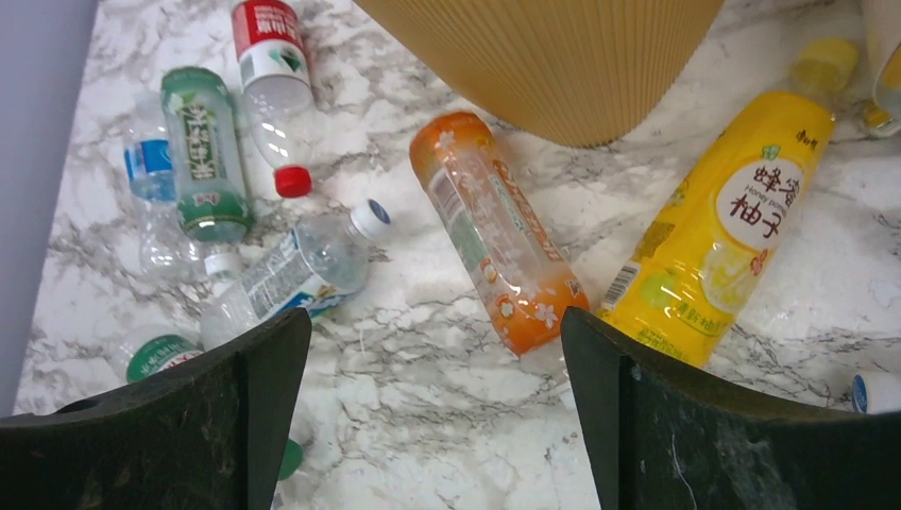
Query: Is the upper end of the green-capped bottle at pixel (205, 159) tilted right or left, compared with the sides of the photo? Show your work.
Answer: Ends: upper (189, 67); lower (220, 244)
Result: Left.
